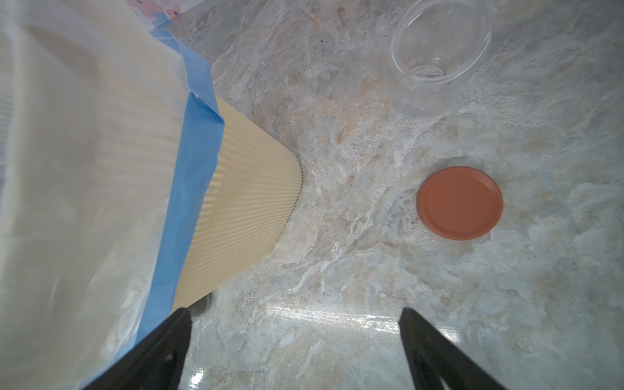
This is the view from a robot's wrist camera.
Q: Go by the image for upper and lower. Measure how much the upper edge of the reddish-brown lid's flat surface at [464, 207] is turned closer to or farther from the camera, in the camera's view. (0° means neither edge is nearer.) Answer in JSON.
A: {"direction": "closer", "degrees": 4}
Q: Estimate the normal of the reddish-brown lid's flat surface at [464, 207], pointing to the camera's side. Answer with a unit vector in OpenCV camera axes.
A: [-0.27, 0.02, -0.96]
